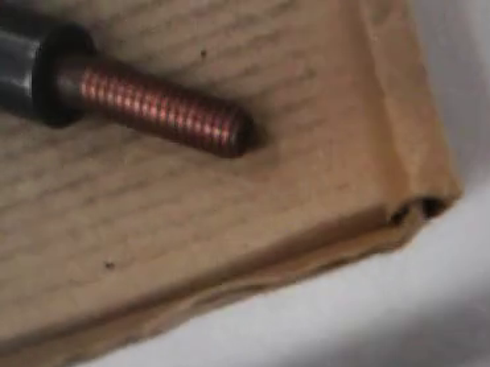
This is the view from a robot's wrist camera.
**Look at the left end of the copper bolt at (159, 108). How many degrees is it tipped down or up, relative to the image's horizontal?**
20 deg up

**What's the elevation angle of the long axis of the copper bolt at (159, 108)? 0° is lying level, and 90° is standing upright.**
1 deg

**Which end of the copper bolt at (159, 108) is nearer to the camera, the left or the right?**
right

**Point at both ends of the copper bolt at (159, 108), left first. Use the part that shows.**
(54, 69) and (252, 142)

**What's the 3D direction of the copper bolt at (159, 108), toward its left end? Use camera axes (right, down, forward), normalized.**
[-0.90, -0.32, 0.30]

